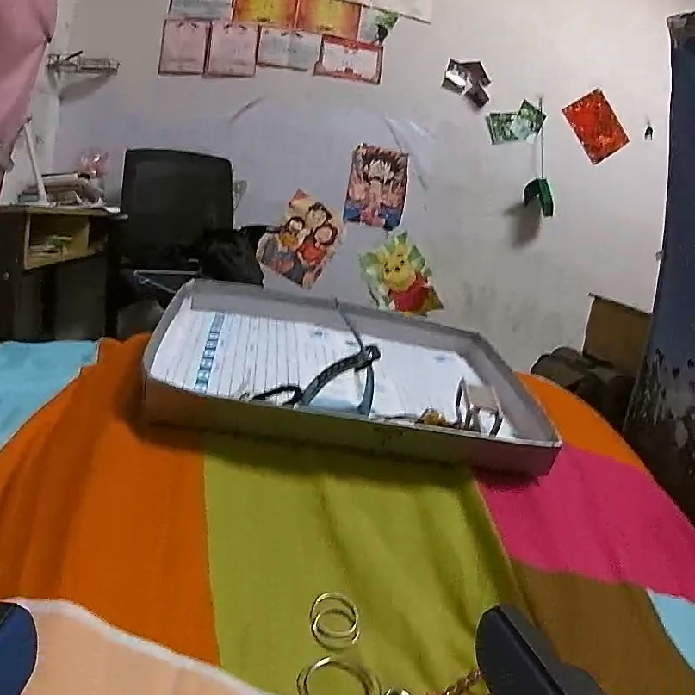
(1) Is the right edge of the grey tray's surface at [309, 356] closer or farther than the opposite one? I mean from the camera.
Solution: farther
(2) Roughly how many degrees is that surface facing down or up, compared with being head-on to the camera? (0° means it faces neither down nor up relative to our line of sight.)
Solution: up by 66°
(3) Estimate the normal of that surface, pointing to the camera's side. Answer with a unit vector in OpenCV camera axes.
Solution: x=0.23, y=-0.90, z=-0.37
